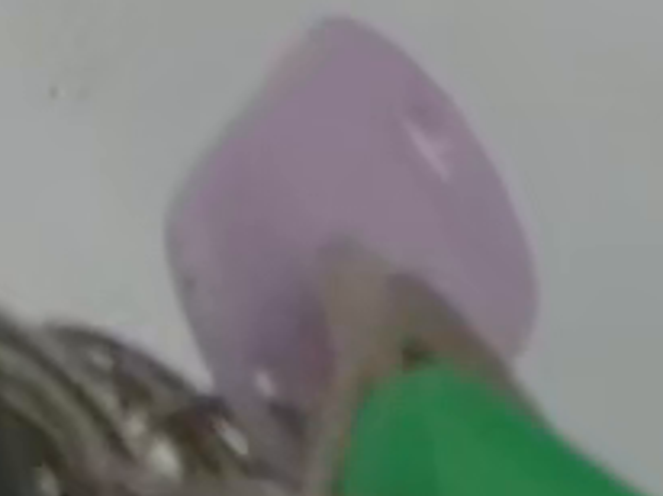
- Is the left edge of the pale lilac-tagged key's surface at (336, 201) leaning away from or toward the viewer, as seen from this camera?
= Away.
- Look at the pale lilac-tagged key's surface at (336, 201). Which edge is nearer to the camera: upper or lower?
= Lower.
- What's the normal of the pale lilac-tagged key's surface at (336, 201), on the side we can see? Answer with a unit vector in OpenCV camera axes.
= x=-0.50, y=-0.37, z=-0.79
